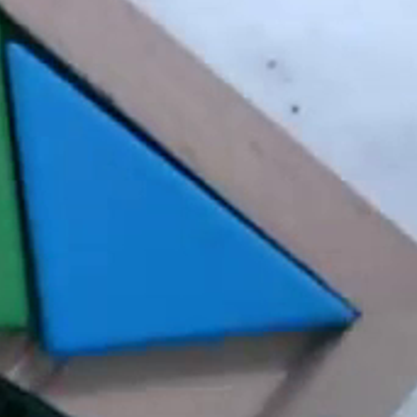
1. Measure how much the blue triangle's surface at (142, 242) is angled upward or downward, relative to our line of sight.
0 degrees.
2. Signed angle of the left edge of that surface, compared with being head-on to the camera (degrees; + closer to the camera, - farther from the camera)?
12
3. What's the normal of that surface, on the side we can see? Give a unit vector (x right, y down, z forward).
[0.27, -0.03, -0.96]
